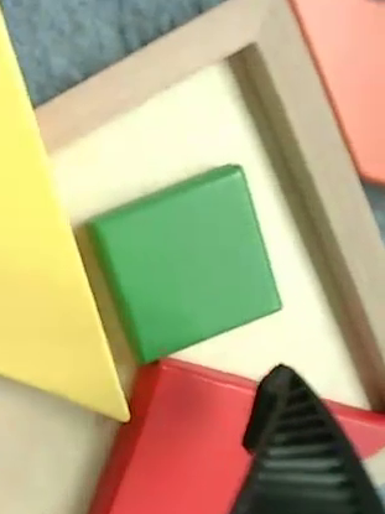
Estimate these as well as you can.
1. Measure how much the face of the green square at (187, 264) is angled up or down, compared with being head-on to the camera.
11 degrees down
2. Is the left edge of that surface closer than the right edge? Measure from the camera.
yes
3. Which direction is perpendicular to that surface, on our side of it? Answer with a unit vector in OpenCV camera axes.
(0.38, 0.17, -0.91)
